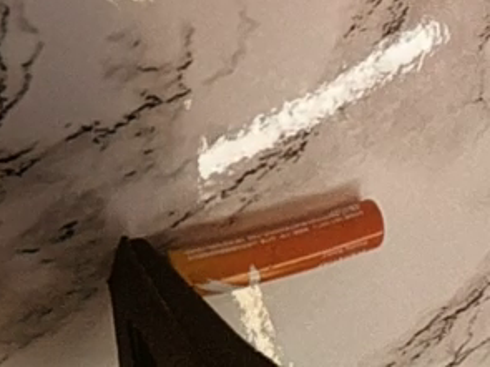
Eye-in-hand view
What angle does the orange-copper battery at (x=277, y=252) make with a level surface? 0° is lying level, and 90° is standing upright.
1 deg
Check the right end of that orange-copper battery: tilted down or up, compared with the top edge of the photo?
up
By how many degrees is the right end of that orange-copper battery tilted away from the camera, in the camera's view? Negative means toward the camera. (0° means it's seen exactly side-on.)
16
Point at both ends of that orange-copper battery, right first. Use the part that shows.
(x=382, y=218) and (x=171, y=277)
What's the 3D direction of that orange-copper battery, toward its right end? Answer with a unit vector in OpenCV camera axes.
x=0.95, y=-0.21, z=0.24
